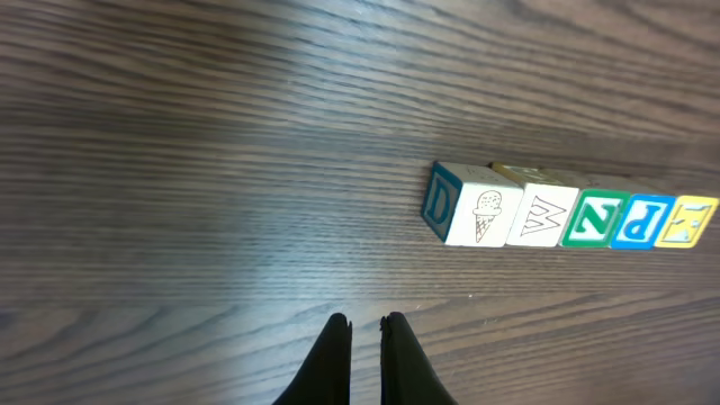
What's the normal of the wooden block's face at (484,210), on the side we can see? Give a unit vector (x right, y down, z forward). x=0.22, y=0.37, z=-0.90
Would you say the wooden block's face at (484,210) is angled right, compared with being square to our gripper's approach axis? yes
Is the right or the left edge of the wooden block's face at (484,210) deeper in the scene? the right edge
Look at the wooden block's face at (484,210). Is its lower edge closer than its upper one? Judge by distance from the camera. no
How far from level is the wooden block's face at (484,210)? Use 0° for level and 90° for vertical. 2°
